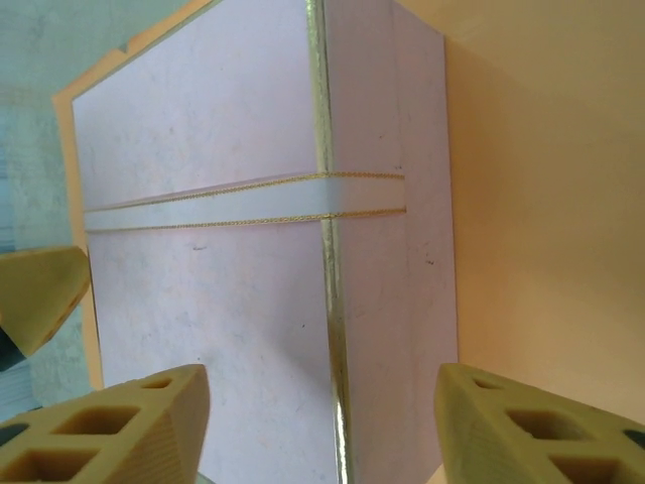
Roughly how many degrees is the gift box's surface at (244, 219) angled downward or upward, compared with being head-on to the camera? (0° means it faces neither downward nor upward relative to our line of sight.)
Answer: 6 degrees down
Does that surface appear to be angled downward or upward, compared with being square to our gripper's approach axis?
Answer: up
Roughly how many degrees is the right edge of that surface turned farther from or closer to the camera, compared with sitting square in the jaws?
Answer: 41 degrees closer
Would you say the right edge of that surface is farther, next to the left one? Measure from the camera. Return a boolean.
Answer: false
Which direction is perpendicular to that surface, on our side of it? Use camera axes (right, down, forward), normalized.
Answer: [-0.66, 0.11, -0.75]
